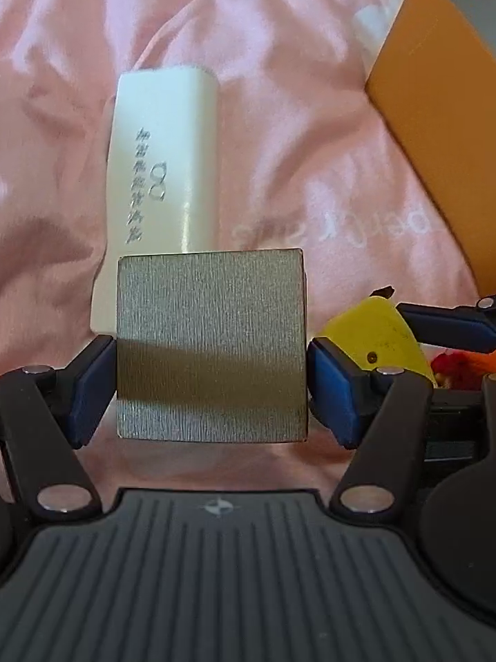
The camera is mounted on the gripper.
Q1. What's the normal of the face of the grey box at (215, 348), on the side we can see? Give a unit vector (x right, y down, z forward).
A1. (-0.13, -0.08, -0.99)

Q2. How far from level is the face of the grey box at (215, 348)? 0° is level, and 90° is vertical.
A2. 21 degrees.

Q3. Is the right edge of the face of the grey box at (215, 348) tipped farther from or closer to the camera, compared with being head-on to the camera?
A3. Closer.

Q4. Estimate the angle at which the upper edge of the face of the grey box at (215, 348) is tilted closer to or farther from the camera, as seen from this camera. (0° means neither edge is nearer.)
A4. 3 degrees farther.

